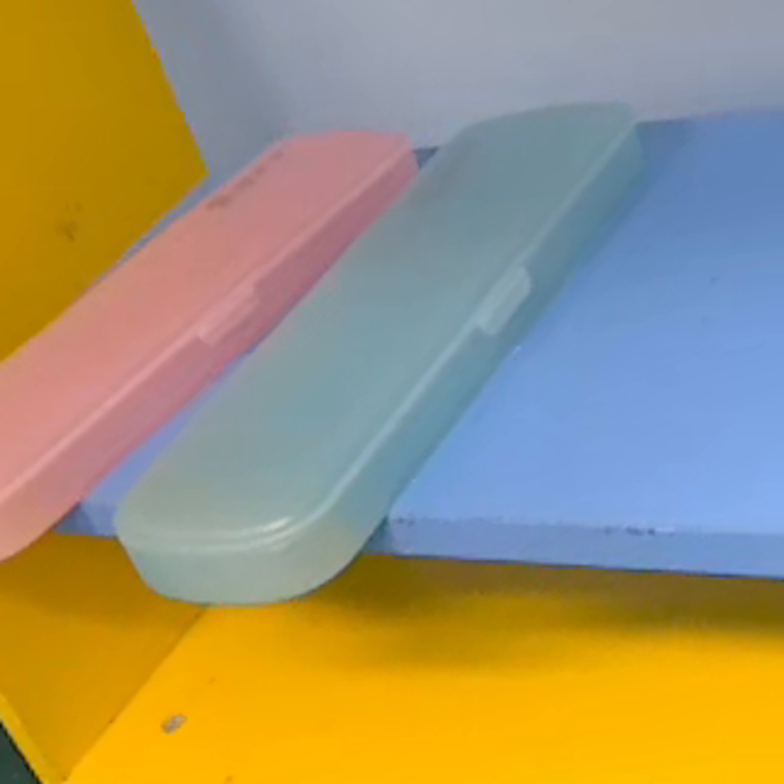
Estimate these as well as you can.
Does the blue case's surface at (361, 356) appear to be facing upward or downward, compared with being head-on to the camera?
upward
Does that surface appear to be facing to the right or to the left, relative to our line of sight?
to the left
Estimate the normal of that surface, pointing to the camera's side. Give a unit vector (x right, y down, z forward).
x=-0.33, y=-0.83, z=-0.44
